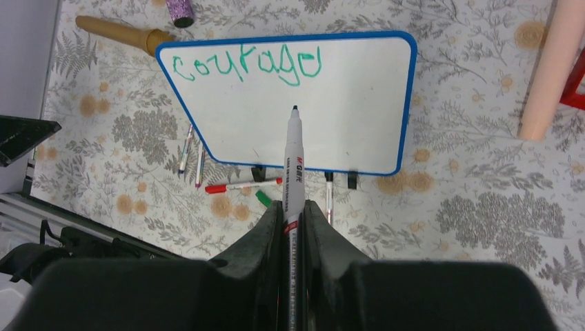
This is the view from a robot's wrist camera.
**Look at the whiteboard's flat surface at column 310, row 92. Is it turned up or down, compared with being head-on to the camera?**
Down

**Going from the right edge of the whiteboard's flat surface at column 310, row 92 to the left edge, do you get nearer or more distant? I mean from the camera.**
More distant

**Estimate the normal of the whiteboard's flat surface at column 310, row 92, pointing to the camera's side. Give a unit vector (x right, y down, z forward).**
x=-0.23, y=0.76, z=-0.61

